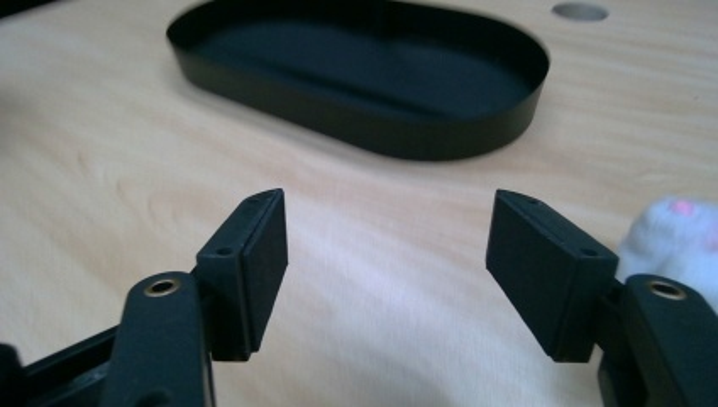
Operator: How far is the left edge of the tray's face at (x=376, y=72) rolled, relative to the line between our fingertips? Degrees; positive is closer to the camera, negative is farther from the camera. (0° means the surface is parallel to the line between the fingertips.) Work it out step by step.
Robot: Normal (right, down, forward): [-0.06, -0.67, -0.74]
Line between the fingertips: [1.00, 0.01, 0.01]
Result: -4
